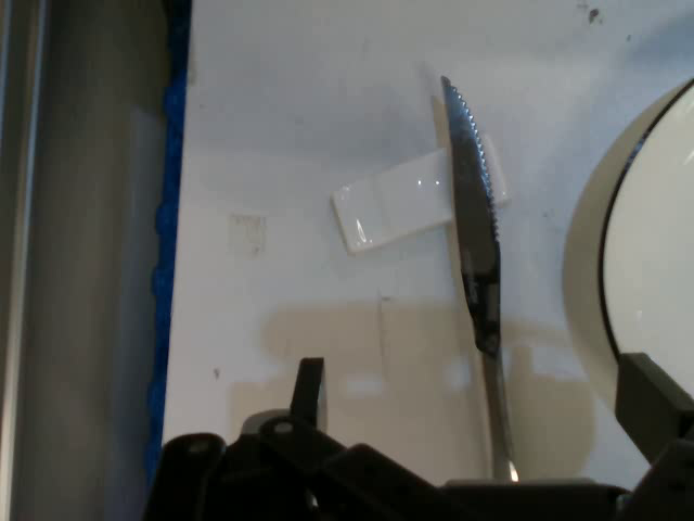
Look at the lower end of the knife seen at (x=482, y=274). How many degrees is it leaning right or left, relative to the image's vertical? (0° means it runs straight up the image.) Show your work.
Ends: lower (x=505, y=481); upper (x=460, y=74)
Result: right by 6 degrees
